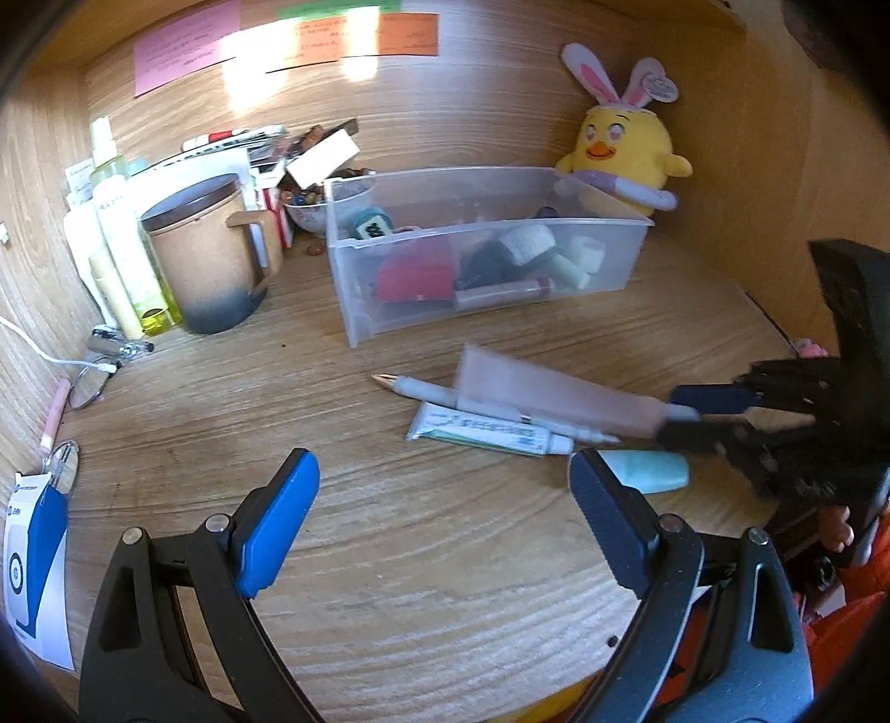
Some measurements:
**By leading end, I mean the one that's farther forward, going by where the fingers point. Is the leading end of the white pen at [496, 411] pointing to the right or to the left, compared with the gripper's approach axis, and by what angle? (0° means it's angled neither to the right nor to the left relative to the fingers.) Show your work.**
Ends: left [372, 377]; right [620, 441]
Axis, right to left (right, down, forward): [-0.94, -0.23, 0.23]
Fingers: [-0.01, -0.27, 0.96]
Result: Left by 73 degrees.

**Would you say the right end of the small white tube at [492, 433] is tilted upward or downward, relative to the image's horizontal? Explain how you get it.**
Ends: right [573, 447]; left [411, 417]
Result: Down.

